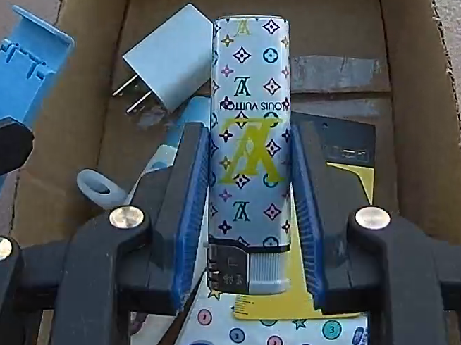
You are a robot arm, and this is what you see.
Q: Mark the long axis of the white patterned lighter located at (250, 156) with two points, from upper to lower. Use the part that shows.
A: (249, 15) and (251, 295)
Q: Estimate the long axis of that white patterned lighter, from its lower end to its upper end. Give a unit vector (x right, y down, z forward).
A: x=0.00, y=-1.00, z=0.00
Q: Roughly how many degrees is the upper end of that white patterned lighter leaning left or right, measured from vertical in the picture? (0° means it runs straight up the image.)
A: 0°.
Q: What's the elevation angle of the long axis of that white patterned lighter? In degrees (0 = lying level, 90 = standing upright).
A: 12°.
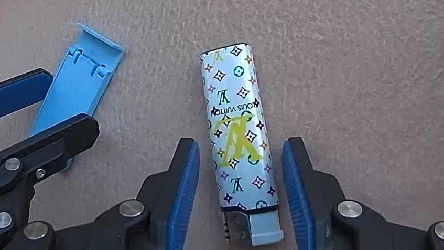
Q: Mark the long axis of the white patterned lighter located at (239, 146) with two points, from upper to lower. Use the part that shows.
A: (224, 45) and (256, 246)
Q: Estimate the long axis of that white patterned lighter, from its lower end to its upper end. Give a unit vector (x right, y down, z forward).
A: x=-0.14, y=-0.98, z=0.14
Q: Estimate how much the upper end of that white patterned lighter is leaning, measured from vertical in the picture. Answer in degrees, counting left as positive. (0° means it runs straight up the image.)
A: 9
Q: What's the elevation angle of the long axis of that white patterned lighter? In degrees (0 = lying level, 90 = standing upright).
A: 1°.
